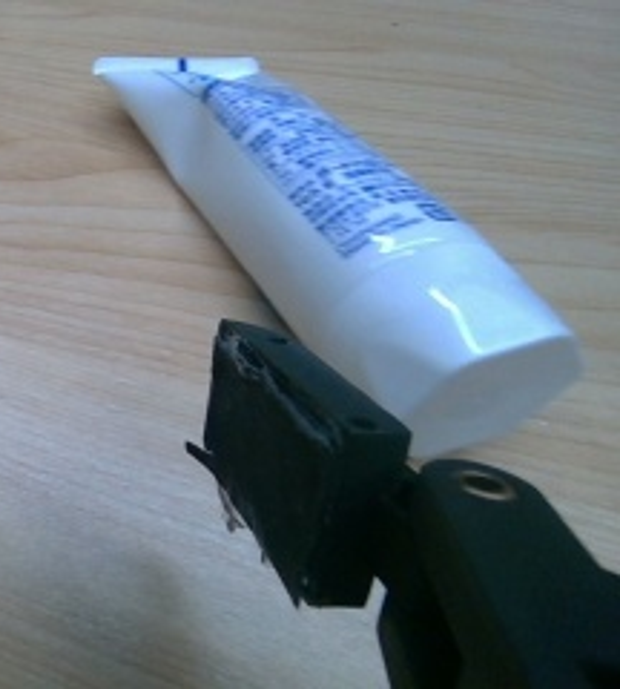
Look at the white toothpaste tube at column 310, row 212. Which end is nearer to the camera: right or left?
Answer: Right
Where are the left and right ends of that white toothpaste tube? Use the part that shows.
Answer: column 118, row 36 and column 531, row 417
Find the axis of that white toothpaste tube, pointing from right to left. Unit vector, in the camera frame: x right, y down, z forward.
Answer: [-0.52, -0.68, 0.51]
